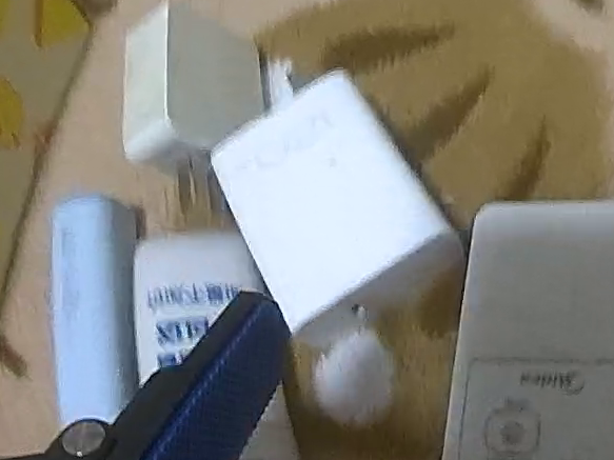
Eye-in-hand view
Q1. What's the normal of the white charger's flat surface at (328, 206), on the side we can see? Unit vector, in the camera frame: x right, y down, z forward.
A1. x=-0.39, y=-0.31, z=-0.87

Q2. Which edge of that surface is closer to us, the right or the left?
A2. The right edge.

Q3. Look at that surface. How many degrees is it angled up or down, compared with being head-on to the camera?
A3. Up by 22°.

